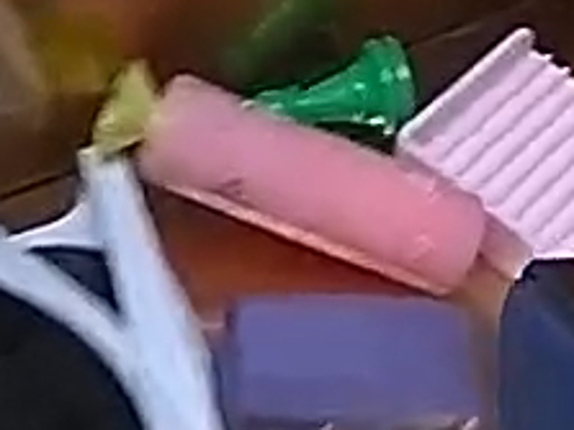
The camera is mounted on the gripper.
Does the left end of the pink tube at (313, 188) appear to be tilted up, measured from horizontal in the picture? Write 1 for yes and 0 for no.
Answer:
1
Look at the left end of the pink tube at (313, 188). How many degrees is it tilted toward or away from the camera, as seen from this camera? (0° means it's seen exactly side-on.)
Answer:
toward by 11 degrees
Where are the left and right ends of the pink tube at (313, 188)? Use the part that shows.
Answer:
(149, 121) and (478, 254)
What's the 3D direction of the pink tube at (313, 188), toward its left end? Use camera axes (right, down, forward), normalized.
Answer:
x=-0.91, y=-0.37, z=-0.19
